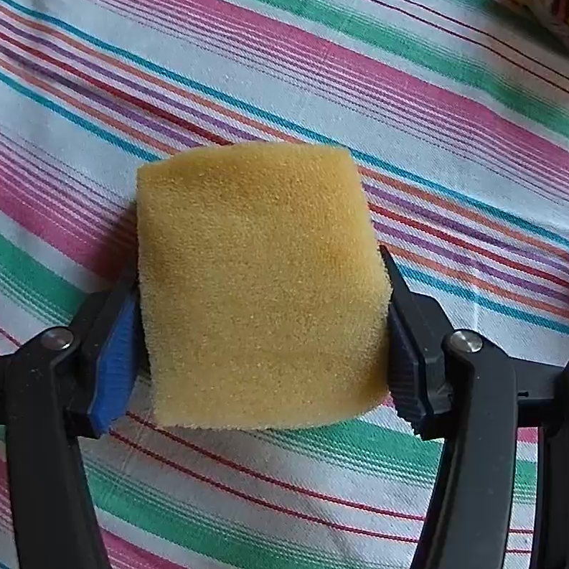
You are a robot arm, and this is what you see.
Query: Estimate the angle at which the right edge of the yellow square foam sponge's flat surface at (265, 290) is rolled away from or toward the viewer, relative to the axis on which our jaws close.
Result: Toward by 3 deg.
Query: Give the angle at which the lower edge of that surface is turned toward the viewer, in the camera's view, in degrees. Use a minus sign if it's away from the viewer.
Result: 8
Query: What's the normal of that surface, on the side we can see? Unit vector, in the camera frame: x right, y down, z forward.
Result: [0.01, -0.16, -0.99]
